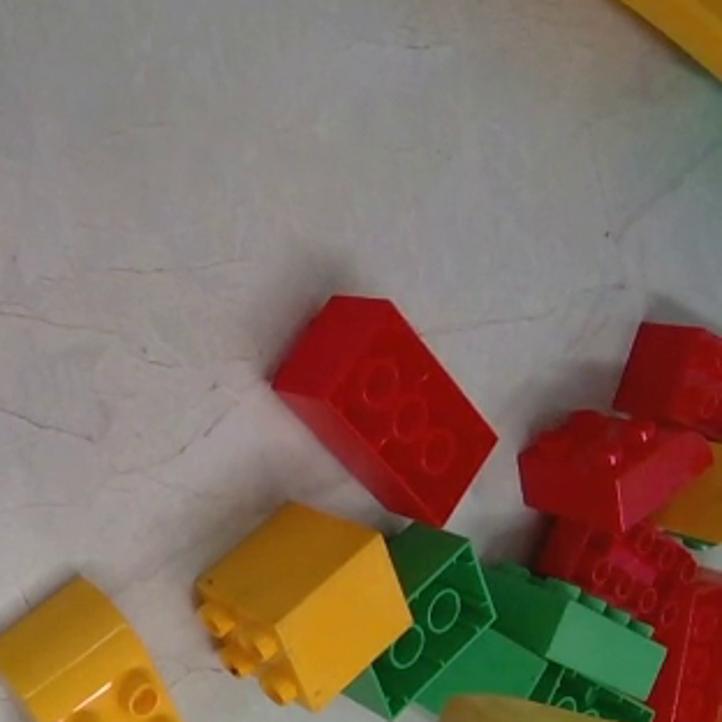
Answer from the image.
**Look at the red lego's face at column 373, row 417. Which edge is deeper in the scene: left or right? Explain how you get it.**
Normal (right, down, forward): (0.71, 0.16, -0.68)
Result: right

